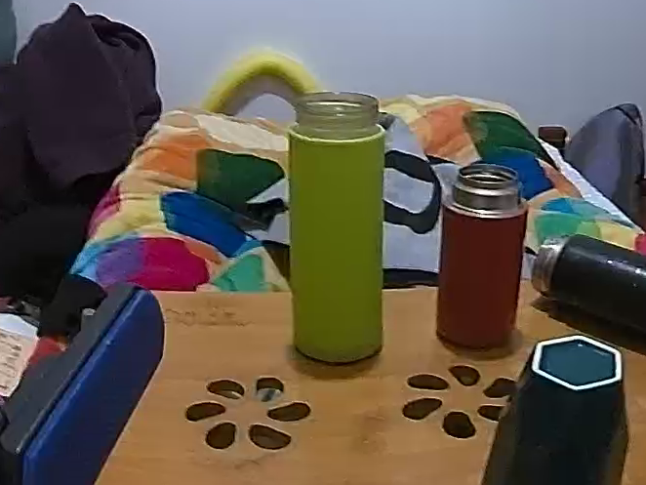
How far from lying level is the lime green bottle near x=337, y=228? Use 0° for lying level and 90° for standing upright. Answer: 90°
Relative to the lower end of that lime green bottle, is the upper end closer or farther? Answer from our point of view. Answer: closer
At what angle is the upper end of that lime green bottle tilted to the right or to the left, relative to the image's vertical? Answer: 0°
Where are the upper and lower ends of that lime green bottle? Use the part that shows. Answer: x=339, y=93 and x=337, y=362
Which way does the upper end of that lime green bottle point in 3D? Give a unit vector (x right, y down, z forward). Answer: (0.00, -0.92, -0.40)
